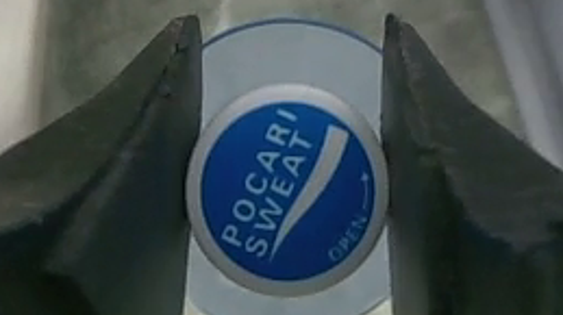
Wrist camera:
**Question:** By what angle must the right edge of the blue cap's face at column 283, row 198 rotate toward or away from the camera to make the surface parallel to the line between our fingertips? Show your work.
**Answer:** Normal (right, down, forward): x=0.02, y=-0.03, z=-1.00
Line between the fingertips: x=1.00, y=0.01, z=-0.06
Result: turn it 5 deg toward the camera

